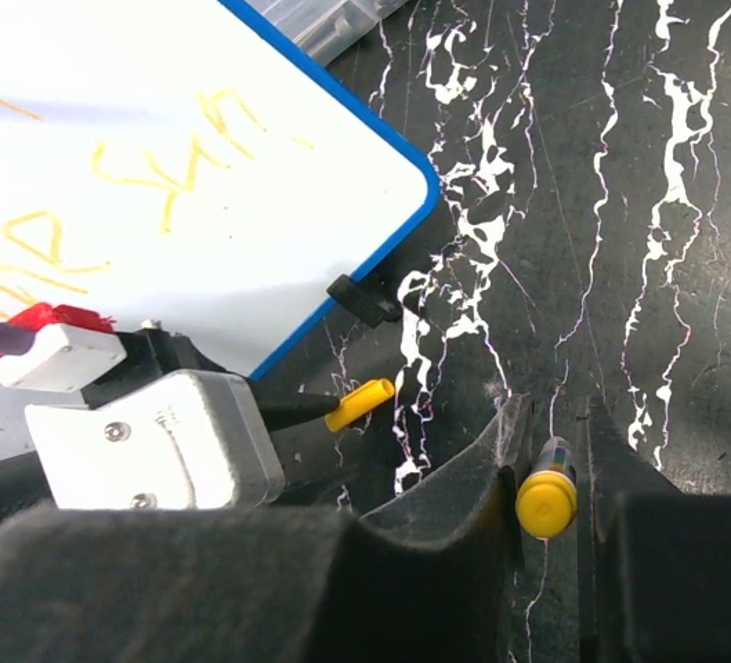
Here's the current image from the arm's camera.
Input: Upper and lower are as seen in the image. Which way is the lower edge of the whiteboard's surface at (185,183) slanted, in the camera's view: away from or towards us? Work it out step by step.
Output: Normal (right, down, forward): (0.06, 0.64, -0.77)
Result: Away from us.
